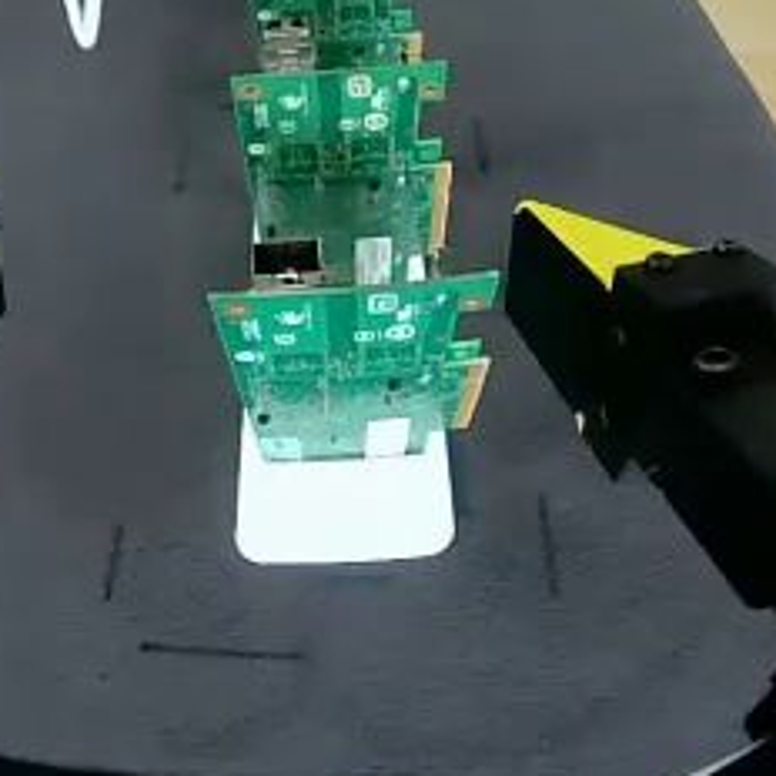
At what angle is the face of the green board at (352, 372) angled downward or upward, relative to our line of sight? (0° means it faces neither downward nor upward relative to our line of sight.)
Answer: downward by 63°
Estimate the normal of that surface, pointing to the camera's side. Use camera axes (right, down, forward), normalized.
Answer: (0.08, 0.90, -0.43)
